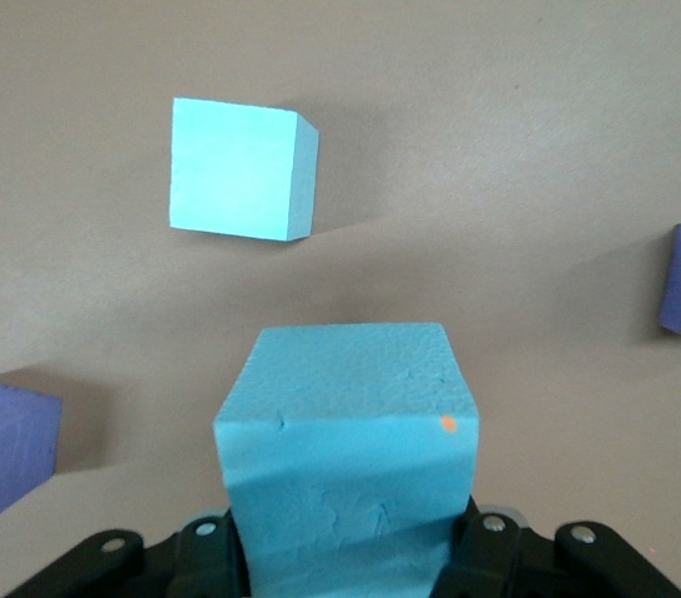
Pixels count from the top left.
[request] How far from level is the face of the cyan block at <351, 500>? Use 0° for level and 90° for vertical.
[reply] 11°
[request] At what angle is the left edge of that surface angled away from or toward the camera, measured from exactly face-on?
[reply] Away by 1°
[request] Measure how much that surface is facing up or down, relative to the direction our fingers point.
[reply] Down by 12°
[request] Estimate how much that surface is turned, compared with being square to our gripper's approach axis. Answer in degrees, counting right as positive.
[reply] 2
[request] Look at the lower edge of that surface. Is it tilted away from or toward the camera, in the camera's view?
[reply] Away
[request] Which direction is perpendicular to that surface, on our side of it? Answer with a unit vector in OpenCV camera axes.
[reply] x=-0.05, y=0.31, z=-0.95
